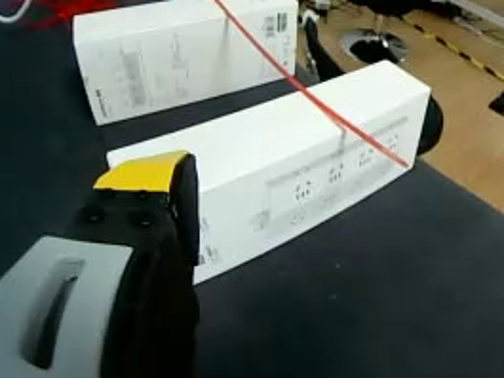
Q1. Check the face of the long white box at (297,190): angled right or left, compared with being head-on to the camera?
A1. right

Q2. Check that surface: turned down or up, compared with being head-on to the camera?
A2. down

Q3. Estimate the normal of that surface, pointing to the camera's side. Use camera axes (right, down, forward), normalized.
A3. x=0.48, y=0.65, z=-0.58

